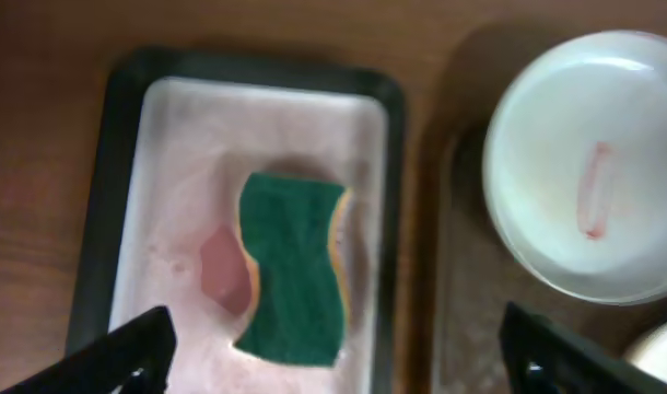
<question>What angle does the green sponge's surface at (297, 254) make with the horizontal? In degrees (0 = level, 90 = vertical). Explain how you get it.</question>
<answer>Normal (right, down, forward): x=0.06, y=-0.09, z=-0.99
Up: x=0.02, y=-0.14, z=-0.99
Result: 4 degrees</answer>
